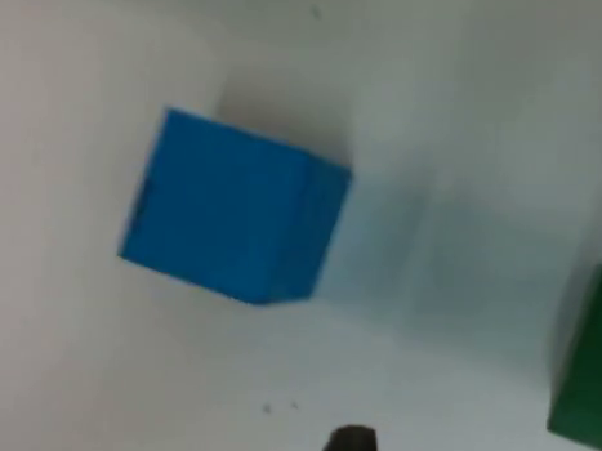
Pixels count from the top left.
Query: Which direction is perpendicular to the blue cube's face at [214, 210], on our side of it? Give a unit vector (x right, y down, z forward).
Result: x=-0.33, y=-0.11, z=-0.94
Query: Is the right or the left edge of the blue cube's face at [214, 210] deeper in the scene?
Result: The left edge
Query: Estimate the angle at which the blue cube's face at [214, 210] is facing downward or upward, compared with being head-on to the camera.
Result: Upward by 8°
